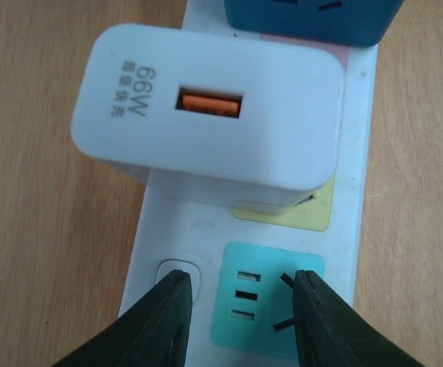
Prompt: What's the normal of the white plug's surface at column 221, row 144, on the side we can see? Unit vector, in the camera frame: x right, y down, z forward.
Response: x=-0.08, y=-0.17, z=-0.98

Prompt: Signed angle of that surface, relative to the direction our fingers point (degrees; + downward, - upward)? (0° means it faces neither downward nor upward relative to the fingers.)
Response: -36

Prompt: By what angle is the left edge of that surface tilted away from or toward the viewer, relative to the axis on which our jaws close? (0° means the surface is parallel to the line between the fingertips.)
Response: 0°.

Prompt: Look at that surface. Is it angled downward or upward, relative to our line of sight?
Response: Upward.

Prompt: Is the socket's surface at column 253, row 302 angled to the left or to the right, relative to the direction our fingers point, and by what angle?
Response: 2° to the left.

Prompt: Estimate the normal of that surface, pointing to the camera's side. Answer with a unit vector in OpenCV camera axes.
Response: x=-0.10, y=-0.17, z=-0.98

